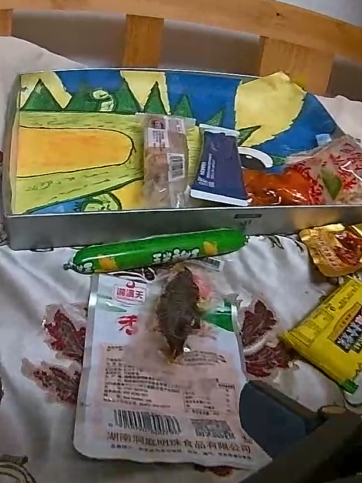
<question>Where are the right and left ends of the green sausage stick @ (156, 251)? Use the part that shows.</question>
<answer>(247, 238) and (66, 265)</answer>
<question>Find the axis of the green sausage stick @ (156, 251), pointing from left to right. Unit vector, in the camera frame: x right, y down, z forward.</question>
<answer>(0.88, -0.13, 0.45)</answer>
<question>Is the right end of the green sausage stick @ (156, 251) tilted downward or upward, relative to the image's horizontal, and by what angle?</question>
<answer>upward by 9 degrees</answer>
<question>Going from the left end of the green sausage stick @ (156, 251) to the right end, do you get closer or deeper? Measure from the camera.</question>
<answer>deeper</answer>
